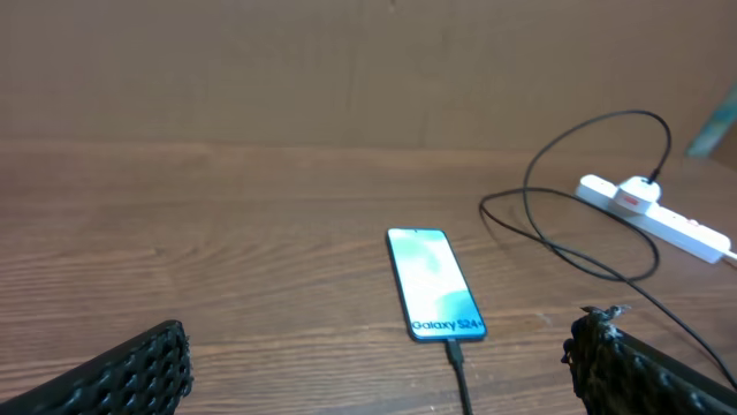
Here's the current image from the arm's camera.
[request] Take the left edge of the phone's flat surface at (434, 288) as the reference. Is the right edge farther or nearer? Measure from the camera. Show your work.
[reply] Normal (right, down, forward): (0.13, -0.81, -0.57)
Result: farther
